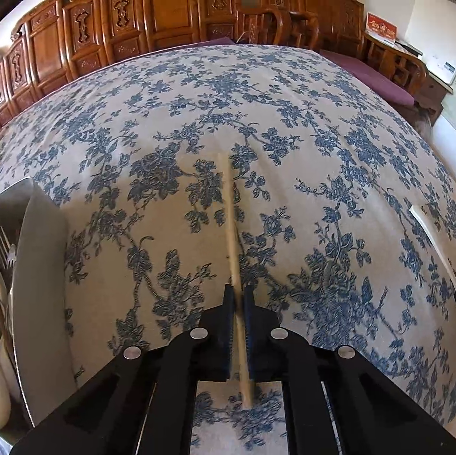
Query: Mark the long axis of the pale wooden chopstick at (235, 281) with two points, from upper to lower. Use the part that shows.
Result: (225, 153) and (247, 408)
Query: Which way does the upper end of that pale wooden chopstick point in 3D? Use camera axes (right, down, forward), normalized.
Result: (-0.06, -0.87, 0.49)
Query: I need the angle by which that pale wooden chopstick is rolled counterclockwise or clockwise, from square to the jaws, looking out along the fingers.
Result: 7° CCW.
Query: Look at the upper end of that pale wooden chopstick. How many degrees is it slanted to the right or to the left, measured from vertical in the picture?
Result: 5° left.
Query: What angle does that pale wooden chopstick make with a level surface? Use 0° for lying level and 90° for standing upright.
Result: 1°.
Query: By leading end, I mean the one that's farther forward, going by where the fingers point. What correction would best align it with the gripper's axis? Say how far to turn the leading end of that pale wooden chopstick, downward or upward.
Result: Turn it 48° down.
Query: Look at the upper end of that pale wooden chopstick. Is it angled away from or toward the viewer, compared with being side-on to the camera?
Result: Away.
